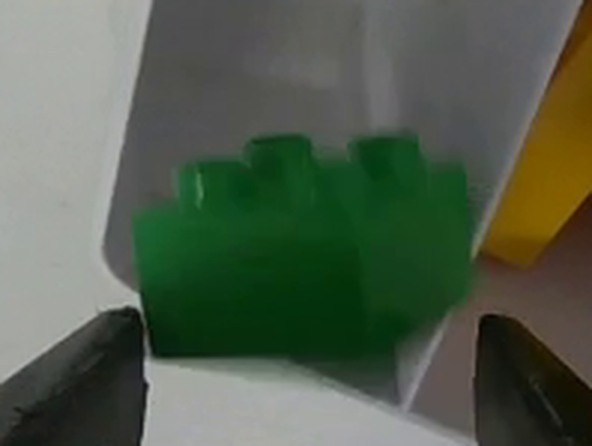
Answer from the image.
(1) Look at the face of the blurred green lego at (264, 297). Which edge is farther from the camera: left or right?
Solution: the left edge
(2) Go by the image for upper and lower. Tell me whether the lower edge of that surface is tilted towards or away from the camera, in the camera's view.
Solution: away from the camera
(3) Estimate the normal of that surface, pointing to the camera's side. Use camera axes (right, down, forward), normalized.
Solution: x=-0.12, y=0.26, z=-0.96
